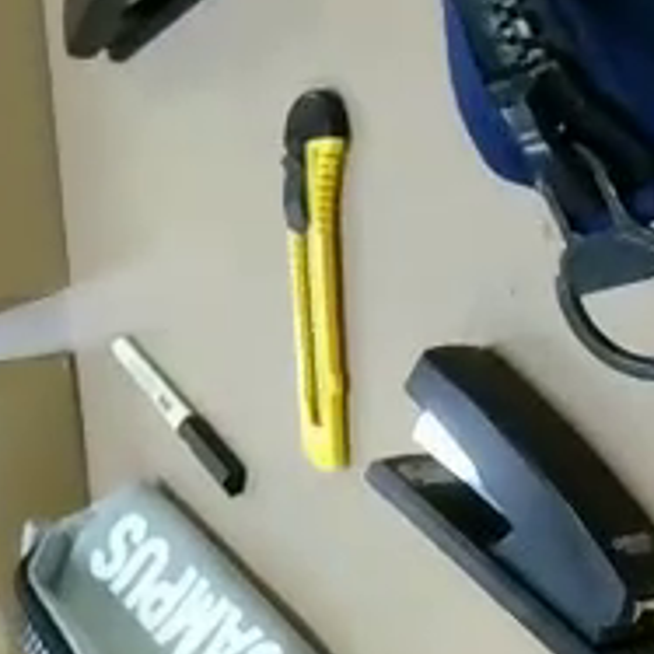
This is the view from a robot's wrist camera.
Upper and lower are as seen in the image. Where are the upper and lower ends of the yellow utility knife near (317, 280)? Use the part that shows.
(308, 92) and (324, 467)
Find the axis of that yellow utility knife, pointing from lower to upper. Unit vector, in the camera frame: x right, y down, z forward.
x=-0.04, y=-0.99, z=-0.13
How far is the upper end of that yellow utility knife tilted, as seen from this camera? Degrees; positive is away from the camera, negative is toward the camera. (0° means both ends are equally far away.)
-6
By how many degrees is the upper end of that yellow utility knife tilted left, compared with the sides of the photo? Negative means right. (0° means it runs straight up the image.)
3
